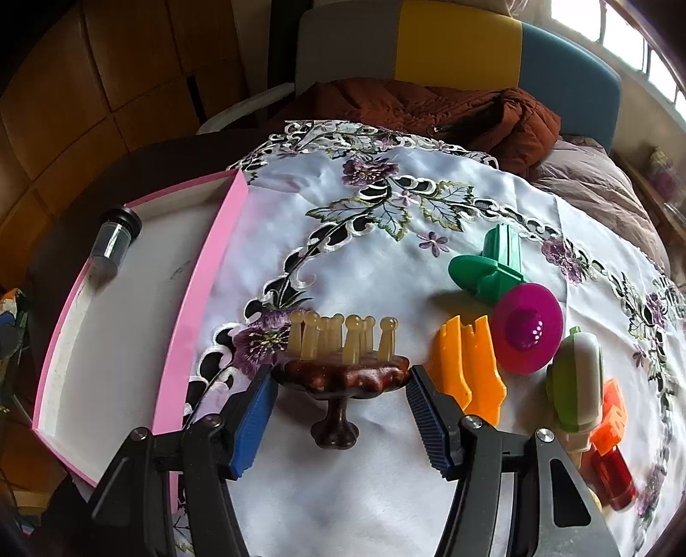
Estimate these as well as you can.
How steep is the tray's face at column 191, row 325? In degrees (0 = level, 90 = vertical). 85°
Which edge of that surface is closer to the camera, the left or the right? the left edge
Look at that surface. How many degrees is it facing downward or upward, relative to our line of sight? 5° downward
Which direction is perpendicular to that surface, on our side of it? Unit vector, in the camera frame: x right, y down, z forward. (1.00, 0.02, 0.05)
